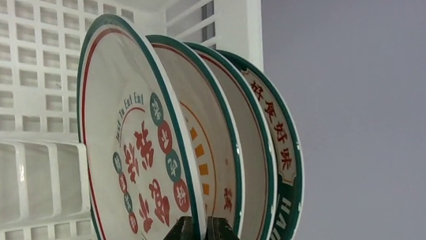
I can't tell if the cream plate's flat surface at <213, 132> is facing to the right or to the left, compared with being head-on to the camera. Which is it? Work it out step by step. Normal (right, down, forward): (-0.76, 0.01, -0.65)
Result: left
